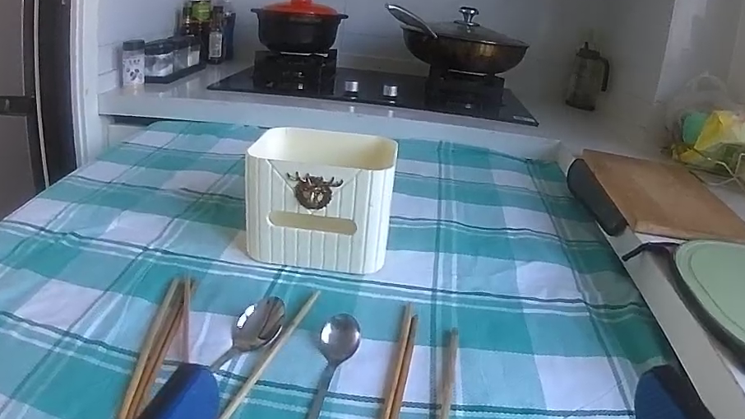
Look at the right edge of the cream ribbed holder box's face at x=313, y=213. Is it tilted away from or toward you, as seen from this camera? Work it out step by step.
Normal (right, down, forward): x=-0.09, y=0.41, z=-0.91
Result: Toward me
